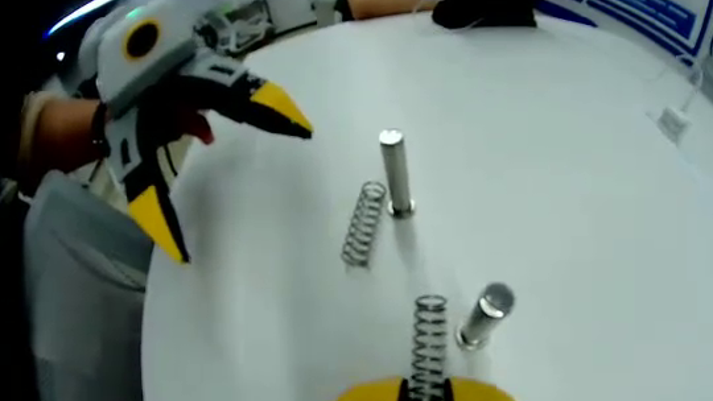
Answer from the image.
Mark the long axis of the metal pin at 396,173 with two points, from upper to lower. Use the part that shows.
390,129 and 403,218
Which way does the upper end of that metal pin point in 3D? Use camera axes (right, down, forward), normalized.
x=-0.23, y=-0.62, z=-0.75
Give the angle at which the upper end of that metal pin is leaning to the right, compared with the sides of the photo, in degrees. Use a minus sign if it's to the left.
-8
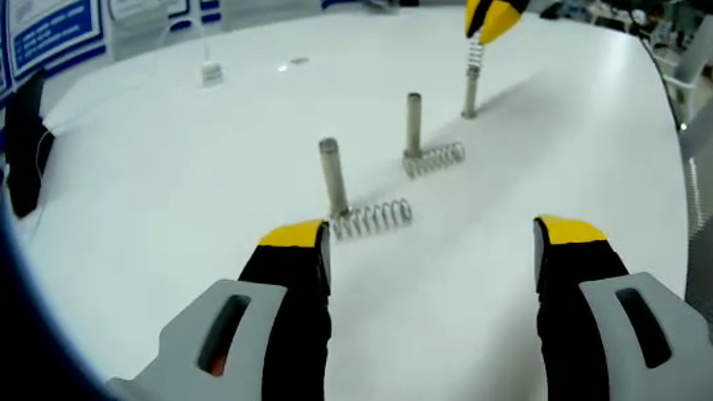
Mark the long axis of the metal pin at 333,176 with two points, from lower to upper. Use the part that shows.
341,215 and 327,137
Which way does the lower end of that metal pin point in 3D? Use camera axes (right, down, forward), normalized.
x=0.09, y=0.70, z=0.71
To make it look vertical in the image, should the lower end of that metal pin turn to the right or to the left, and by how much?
turn it left by 11 degrees
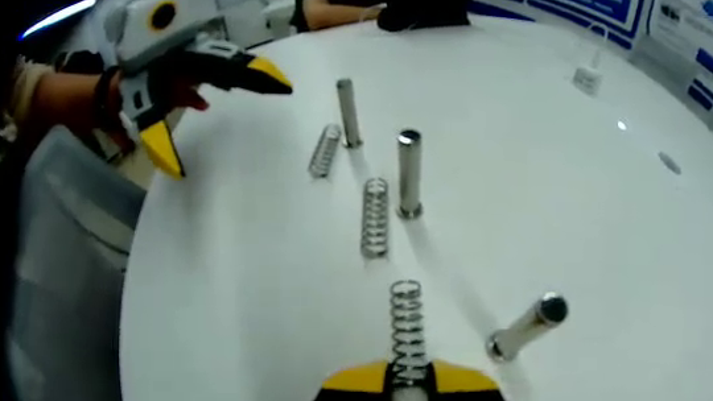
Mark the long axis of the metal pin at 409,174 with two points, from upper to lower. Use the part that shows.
409,129 and 410,218
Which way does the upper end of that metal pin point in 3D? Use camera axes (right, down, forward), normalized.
x=-0.15, y=-0.67, z=-0.73
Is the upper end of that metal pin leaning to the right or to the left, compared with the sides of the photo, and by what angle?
0 degrees
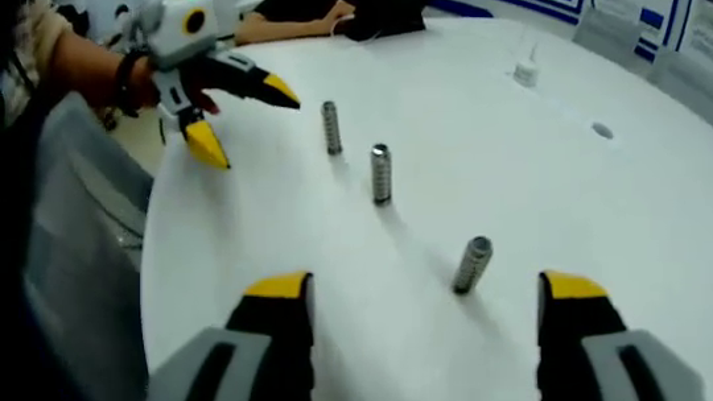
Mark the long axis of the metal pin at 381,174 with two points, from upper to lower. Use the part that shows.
380,144 and 382,204
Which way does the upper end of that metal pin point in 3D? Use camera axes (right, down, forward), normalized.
x=-0.09, y=-0.65, z=-0.75
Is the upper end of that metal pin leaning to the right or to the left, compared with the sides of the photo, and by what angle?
left by 2 degrees
